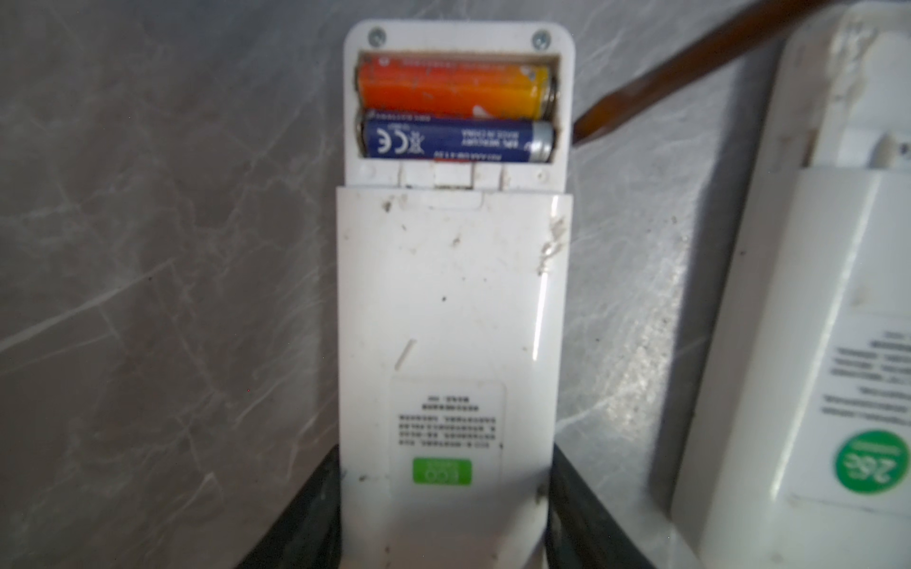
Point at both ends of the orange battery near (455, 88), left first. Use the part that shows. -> (356, 79) and (554, 98)
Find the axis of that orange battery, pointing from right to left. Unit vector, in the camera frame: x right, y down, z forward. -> x=-0.99, y=-0.11, z=0.00
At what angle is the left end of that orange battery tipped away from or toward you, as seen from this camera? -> 3 degrees away
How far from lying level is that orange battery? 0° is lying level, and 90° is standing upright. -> 4 degrees
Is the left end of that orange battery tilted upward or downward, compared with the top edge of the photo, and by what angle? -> 5 degrees up
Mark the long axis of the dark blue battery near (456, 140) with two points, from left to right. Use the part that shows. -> (361, 134) and (552, 145)
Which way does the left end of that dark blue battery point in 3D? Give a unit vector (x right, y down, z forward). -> x=-1.00, y=-0.06, z=-0.02
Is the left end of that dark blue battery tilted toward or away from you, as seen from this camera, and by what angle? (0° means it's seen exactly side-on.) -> 0 degrees
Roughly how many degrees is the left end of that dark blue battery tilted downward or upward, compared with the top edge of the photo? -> 3 degrees up
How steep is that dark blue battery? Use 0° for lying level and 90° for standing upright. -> 5 degrees
